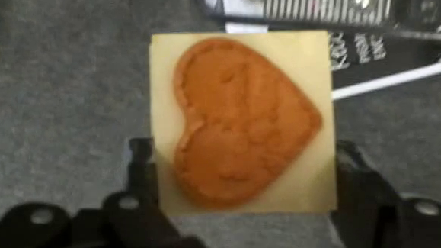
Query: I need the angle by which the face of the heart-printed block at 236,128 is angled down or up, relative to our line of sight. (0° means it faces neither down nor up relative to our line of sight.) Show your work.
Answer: Normal (right, down, forward): [0.18, -0.05, -0.98]
Result: 2 deg up
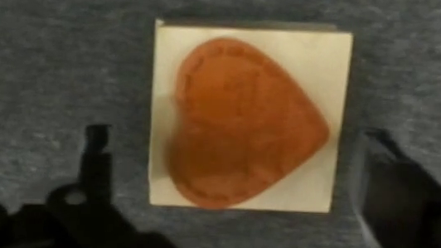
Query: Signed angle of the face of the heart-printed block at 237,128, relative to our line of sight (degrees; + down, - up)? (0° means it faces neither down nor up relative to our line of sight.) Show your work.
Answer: Normal (right, down, forward): [0.08, 0.29, -0.95]
Result: 17
